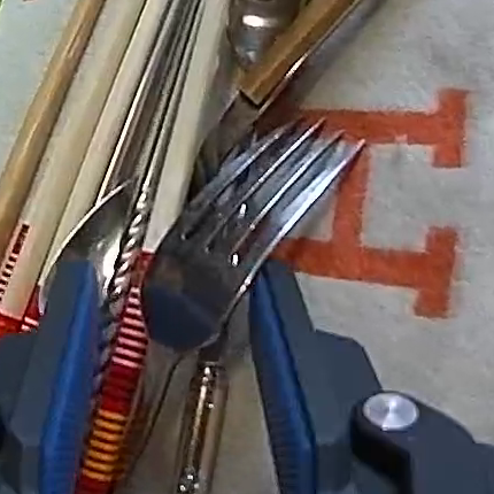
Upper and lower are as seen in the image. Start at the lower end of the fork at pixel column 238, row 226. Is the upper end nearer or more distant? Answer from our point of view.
more distant
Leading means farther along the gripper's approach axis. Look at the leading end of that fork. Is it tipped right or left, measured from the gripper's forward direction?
right
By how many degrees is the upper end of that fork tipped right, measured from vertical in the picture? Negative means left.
39
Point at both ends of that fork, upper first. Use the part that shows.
column 326, row 114 and column 148, row 336
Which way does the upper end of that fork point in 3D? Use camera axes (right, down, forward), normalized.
(0.56, -0.72, 0.40)
